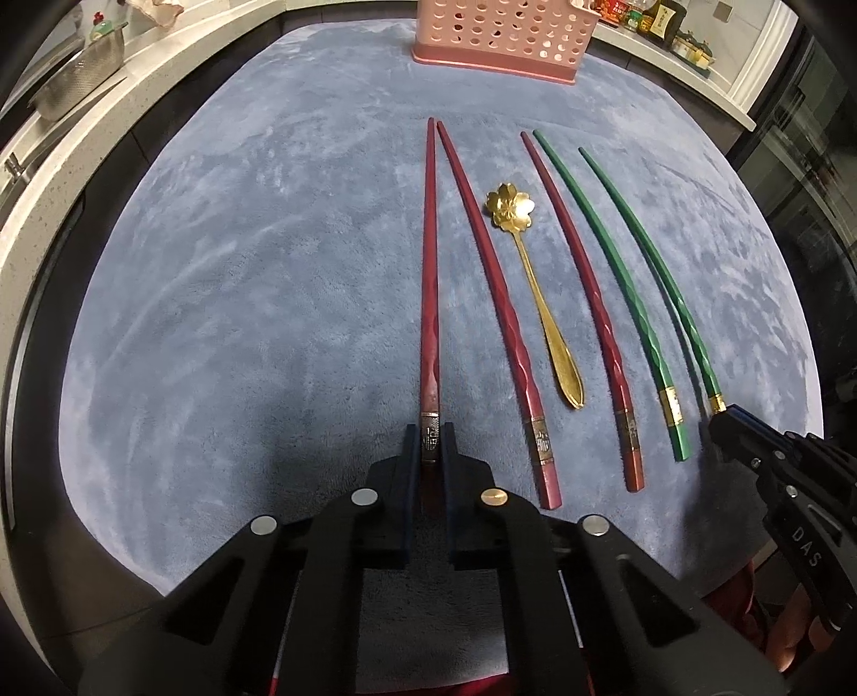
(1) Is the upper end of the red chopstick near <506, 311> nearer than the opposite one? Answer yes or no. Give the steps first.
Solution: Ends: upper <437, 121>; lower <554, 508>
Axis, lower to upper (right, down, forward): x=-0.18, y=-0.93, z=0.33
Result: No
